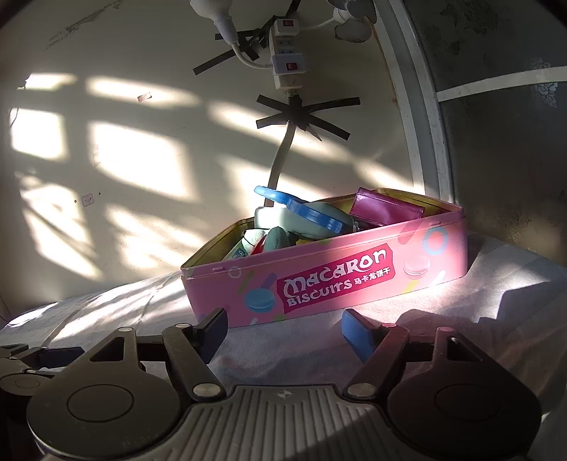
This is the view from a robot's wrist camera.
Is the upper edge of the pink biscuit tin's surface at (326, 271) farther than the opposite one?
No

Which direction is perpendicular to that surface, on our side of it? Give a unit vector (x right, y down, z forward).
x=-0.05, y=0.22, z=-0.97

